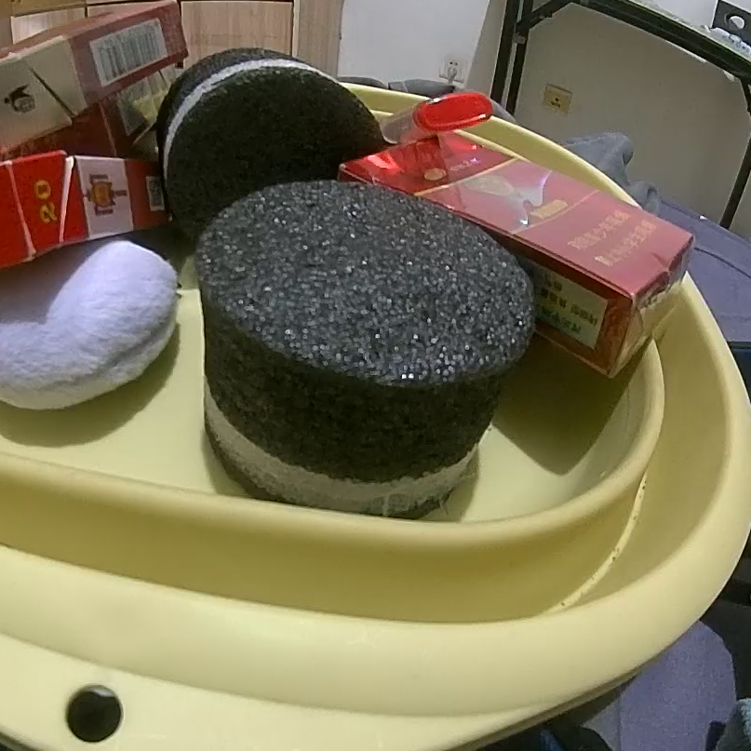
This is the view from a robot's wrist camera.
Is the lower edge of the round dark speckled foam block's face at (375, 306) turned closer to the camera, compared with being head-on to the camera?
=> yep
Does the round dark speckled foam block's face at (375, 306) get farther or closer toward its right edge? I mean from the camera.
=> farther
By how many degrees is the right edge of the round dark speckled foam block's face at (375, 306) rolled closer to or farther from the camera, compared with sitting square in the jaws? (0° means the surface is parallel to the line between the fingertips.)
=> closer by 1 deg
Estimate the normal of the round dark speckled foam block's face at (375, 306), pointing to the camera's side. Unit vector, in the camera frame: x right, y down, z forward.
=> (0.20, -0.67, -0.71)
